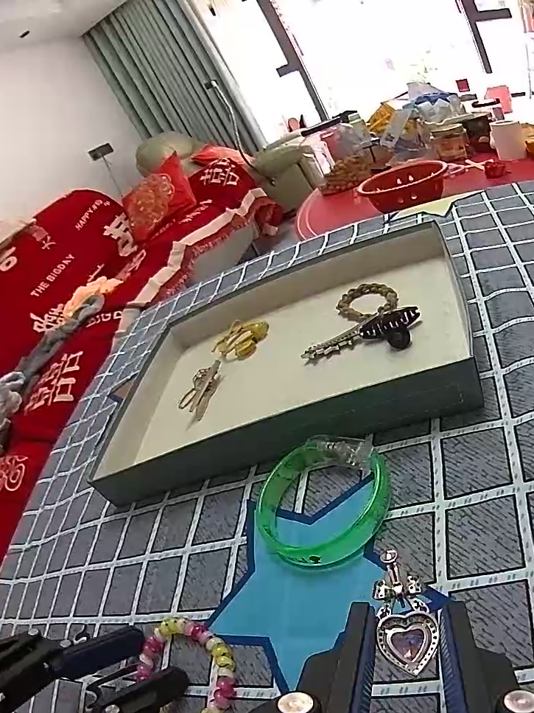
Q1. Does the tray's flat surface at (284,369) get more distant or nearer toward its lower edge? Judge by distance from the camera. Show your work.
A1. Normal (right, down, forward): (-0.49, -0.73, -0.47)
Result: nearer

